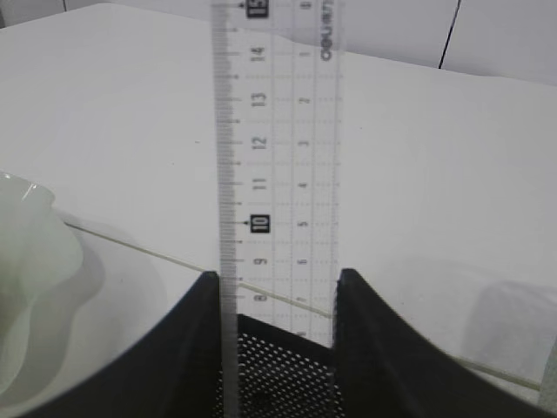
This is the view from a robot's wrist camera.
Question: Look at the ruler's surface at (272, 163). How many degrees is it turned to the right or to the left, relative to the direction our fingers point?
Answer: 2° to the left

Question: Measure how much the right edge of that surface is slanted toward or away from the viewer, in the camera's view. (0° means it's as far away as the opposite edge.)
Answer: 1° toward the viewer

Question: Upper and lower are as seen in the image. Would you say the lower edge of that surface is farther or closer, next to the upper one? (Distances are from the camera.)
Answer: farther

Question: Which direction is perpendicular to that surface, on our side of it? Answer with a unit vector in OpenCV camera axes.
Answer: [-0.01, 0.27, -0.96]

